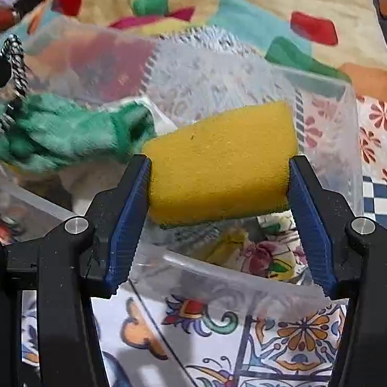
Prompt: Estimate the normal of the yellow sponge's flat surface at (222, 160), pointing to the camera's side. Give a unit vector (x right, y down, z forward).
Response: x=-0.22, y=-0.28, z=-0.93

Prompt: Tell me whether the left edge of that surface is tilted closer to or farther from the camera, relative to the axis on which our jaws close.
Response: Farther.

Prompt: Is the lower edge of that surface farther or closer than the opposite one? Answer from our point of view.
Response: Closer.

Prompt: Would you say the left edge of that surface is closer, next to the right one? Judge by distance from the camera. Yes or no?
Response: No.

